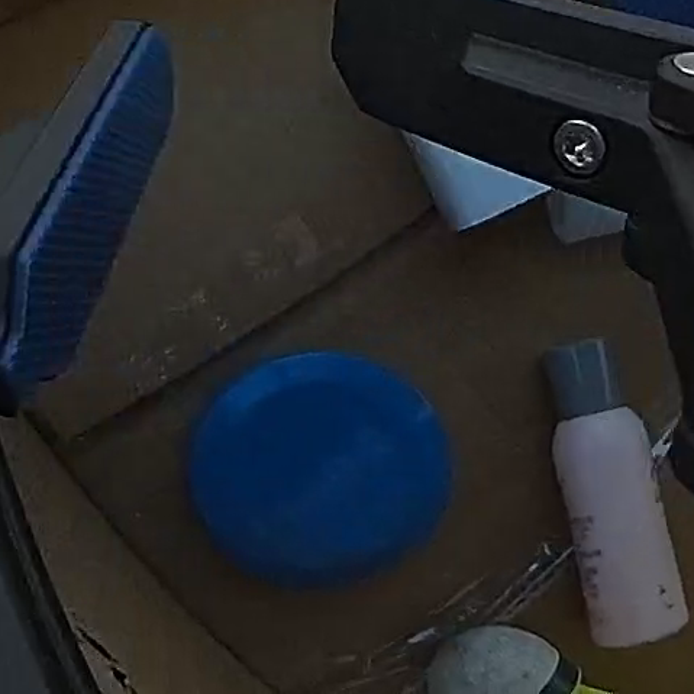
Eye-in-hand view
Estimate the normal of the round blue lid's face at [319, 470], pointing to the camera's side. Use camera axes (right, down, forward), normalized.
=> x=0.25, y=0.04, z=-0.97
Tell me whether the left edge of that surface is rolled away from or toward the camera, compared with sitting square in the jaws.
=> toward
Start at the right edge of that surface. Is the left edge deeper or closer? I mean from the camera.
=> closer
